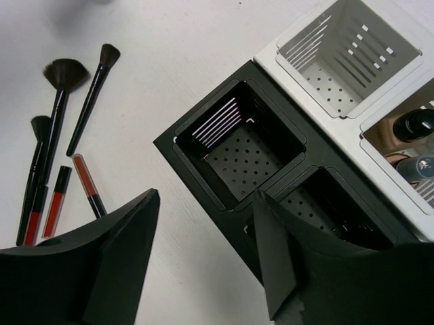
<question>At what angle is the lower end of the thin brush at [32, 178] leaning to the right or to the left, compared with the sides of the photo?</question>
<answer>11 deg left.</answer>
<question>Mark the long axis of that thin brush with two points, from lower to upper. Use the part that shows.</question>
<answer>[20, 245] and [45, 115]</answer>
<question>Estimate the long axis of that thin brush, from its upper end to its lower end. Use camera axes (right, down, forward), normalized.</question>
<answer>(-0.14, 0.99, -0.09)</answer>
